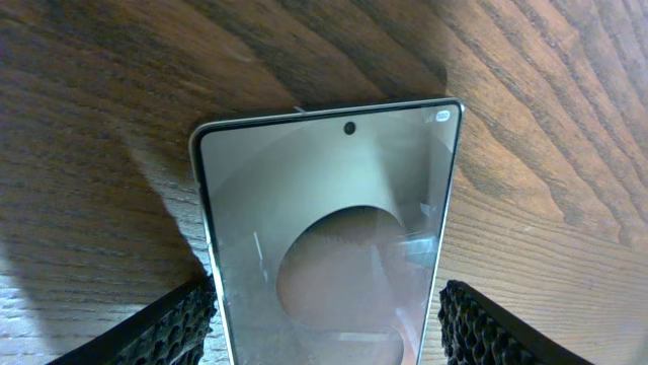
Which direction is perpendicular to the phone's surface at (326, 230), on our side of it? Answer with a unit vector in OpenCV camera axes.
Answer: (0.41, 0.37, -0.84)
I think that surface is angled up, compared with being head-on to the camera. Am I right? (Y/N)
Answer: N
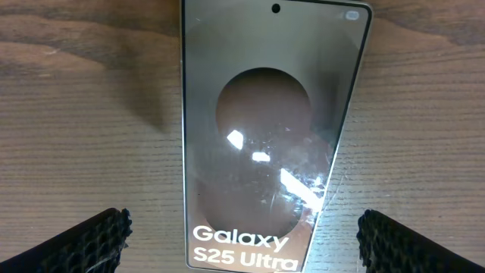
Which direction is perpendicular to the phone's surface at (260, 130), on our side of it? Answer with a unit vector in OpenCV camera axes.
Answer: (-0.05, 0.41, -0.91)
